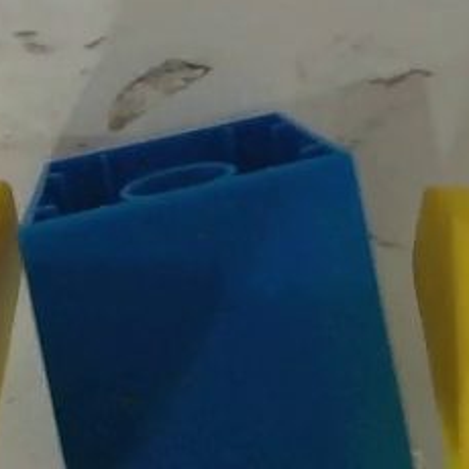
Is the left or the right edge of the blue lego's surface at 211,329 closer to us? Left.
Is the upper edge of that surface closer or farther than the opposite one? Closer.
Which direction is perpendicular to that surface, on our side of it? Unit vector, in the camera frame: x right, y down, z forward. (0.17, 0.24, -0.96)
